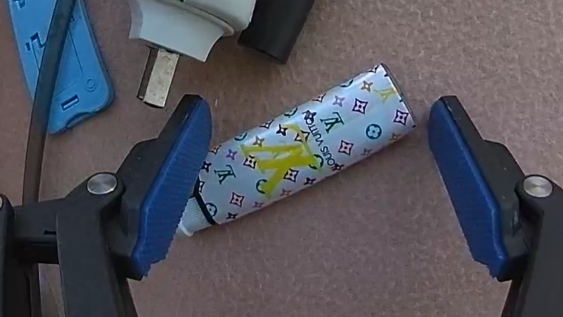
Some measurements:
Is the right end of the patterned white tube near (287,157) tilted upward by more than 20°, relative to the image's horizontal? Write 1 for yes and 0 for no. 1
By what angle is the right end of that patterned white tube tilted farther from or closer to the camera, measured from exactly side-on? 9° closer
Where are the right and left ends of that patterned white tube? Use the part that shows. (400,91) and (171,215)
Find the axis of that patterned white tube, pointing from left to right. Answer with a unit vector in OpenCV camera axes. [0.86, -0.48, -0.16]
